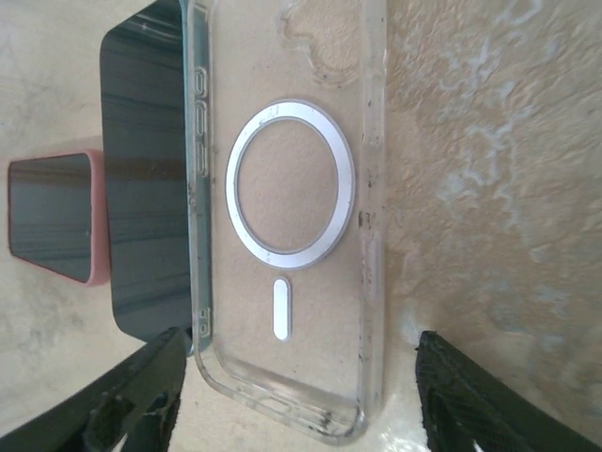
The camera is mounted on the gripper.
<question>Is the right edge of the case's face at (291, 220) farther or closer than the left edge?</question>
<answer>closer</answer>
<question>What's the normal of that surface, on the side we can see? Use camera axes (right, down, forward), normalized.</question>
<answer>x=-0.60, y=0.04, z=-0.80</answer>
